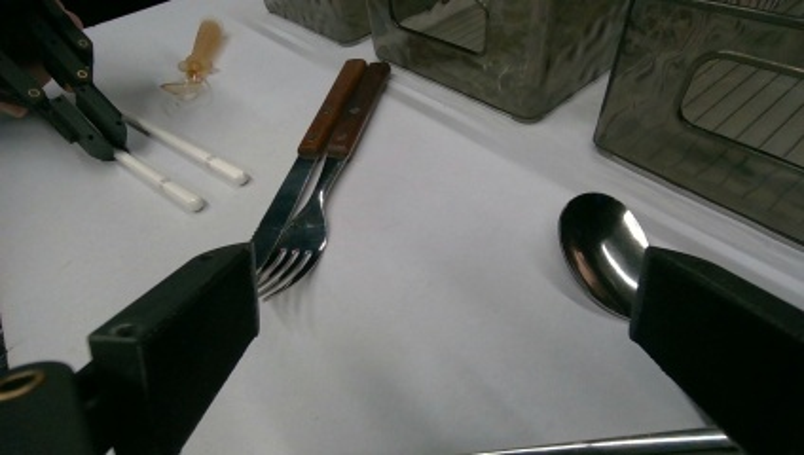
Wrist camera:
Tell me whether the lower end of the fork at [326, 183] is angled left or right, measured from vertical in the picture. left
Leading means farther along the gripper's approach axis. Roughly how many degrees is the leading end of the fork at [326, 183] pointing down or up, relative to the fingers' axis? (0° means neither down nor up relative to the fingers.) up by 36 degrees
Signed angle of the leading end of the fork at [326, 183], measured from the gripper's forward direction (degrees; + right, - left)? 15
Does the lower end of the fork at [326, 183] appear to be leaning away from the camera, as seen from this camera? no
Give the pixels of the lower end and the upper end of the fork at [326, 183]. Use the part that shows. [273, 304] and [380, 60]
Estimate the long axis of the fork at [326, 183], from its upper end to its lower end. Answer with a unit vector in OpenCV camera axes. (-0.21, 0.79, -0.58)
